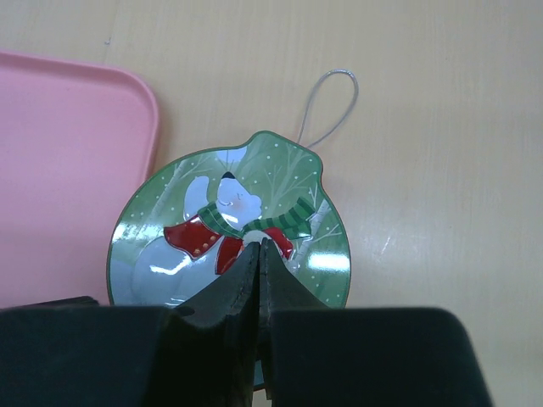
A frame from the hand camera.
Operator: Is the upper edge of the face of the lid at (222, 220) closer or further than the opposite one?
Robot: further
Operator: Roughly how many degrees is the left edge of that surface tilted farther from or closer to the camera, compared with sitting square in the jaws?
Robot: closer to the camera by 3°
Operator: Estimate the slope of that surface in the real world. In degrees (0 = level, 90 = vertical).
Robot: 4°
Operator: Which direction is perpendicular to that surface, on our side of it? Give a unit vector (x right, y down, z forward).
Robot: [0.03, -0.25, -0.97]
